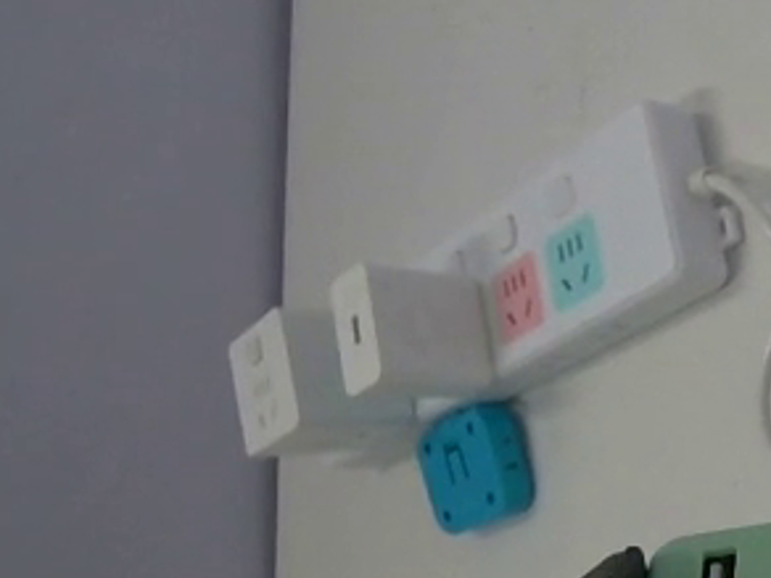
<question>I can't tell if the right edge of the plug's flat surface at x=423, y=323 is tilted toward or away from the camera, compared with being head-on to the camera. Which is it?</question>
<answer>Away.</answer>
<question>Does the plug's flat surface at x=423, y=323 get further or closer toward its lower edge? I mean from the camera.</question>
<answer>Closer.</answer>
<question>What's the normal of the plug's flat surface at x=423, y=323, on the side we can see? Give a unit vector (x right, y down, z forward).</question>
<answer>x=0.47, y=-0.33, z=-0.82</answer>
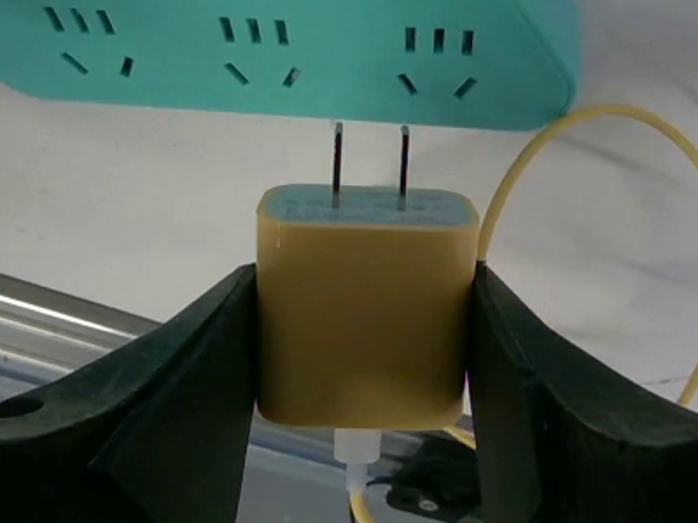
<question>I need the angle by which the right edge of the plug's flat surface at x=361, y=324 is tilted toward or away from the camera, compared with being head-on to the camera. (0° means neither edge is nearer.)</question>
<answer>Toward by 1°.</answer>
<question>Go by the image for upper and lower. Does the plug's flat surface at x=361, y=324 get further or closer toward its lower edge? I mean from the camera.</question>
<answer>Further.</answer>
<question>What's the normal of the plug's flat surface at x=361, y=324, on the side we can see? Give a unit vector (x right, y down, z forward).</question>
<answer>x=-0.04, y=0.30, z=-0.95</answer>
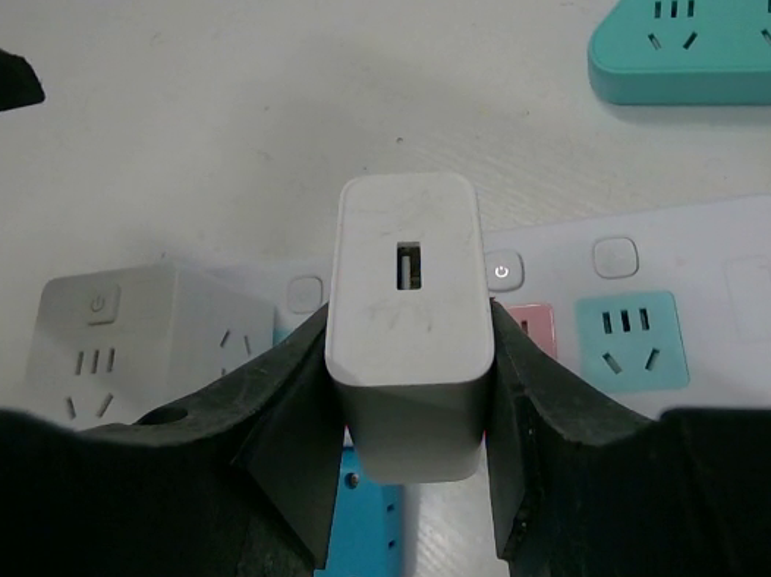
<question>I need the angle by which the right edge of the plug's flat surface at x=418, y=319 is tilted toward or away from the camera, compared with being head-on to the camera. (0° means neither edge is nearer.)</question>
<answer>Toward by 5°.</answer>
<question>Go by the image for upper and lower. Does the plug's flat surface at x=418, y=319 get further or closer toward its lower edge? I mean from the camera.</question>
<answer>Closer.</answer>
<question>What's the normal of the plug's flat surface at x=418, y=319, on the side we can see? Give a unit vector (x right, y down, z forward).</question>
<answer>x=-0.11, y=-0.55, z=-0.83</answer>
